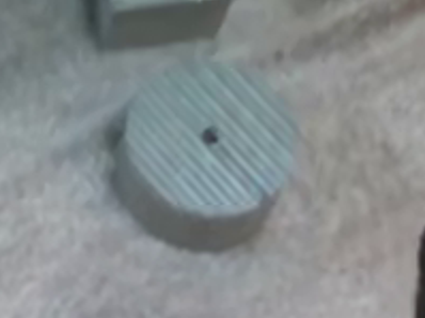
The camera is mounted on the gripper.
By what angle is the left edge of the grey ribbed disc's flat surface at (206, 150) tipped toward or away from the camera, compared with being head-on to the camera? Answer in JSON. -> {"direction": "toward", "degrees": 11}
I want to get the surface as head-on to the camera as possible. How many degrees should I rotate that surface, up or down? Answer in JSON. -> {"turn": "down", "degrees": 25}
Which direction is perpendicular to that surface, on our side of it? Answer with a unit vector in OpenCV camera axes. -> x=0.17, y=-0.41, z=-0.90
